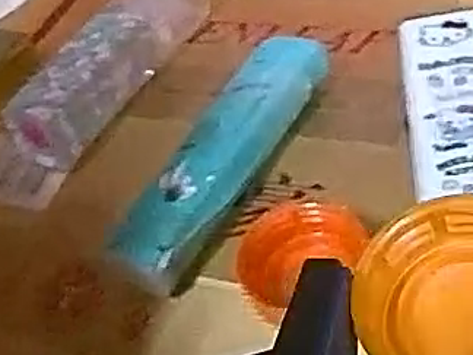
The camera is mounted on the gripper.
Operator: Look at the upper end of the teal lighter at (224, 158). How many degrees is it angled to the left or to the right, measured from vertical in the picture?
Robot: right by 36°
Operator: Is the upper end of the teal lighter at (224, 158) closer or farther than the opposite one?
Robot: farther
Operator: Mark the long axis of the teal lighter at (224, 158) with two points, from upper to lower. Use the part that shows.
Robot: (315, 37) and (136, 280)
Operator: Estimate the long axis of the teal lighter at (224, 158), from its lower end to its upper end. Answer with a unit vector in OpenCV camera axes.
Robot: [0.53, -0.72, 0.45]
